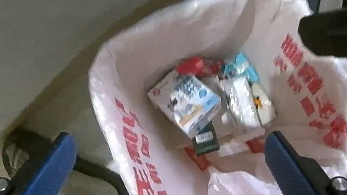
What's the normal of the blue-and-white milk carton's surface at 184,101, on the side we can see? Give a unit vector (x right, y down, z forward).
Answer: [-0.18, -0.32, -0.93]
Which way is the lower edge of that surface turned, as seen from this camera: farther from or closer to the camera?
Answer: Closer.
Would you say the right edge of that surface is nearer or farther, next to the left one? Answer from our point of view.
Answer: Nearer.
